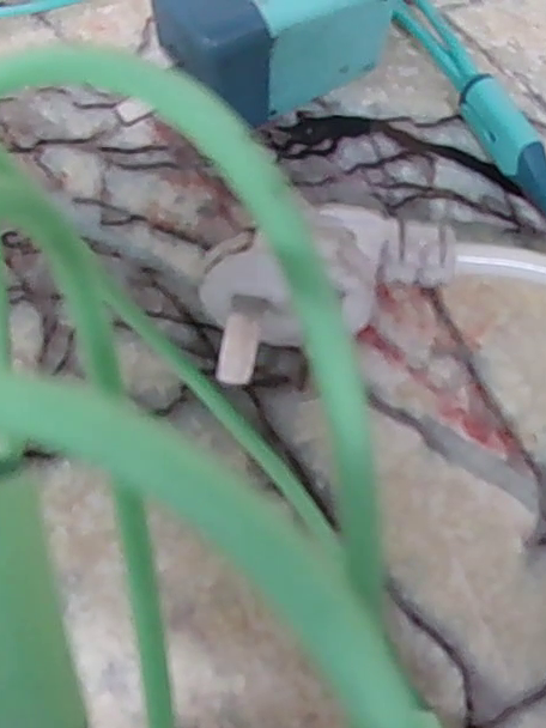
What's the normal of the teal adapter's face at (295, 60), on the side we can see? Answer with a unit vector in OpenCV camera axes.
[0.56, 0.81, -0.19]
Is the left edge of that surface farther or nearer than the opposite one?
nearer
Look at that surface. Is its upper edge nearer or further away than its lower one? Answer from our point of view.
nearer
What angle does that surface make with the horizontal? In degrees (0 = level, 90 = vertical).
88 degrees
